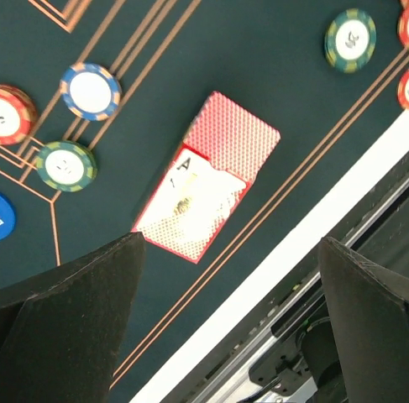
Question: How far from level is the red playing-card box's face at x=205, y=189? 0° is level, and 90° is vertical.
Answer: 2 deg.

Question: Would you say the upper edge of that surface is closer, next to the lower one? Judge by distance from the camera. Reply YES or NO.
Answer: YES

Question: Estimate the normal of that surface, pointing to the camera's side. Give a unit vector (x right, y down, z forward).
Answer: (0.06, 0.35, -0.94)

